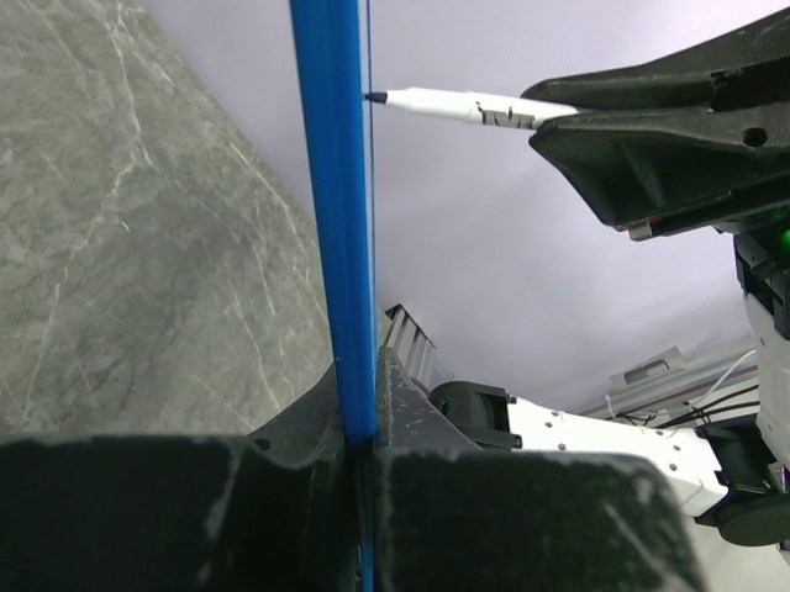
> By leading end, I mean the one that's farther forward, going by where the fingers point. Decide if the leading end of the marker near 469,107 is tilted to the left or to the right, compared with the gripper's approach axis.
To the right
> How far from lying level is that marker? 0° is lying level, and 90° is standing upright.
37°
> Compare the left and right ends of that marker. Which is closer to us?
The left end
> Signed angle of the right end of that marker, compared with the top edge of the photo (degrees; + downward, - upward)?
6
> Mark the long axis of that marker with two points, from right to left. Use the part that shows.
576,119 and 365,96
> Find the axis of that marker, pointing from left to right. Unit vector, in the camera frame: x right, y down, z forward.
(0.94, -0.04, 0.35)
